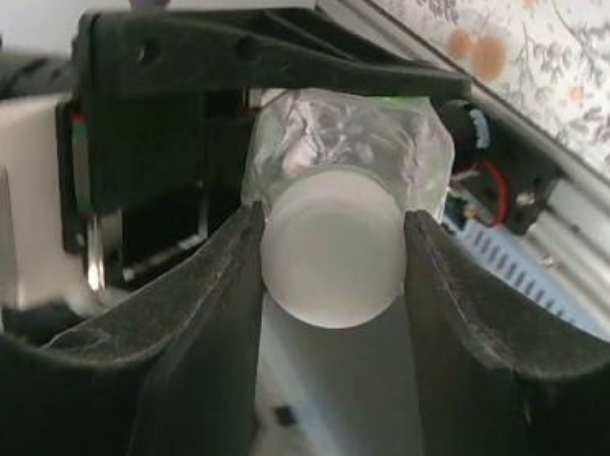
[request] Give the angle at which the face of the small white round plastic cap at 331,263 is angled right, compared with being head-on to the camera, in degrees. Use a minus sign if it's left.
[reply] 4
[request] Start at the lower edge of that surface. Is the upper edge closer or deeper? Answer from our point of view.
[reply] closer
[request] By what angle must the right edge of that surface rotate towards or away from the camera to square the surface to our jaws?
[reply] turn it towards the camera by 5°
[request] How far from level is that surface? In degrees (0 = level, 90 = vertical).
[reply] 61°
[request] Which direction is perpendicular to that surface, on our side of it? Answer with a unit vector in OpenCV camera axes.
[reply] (0.03, 0.26, -0.96)
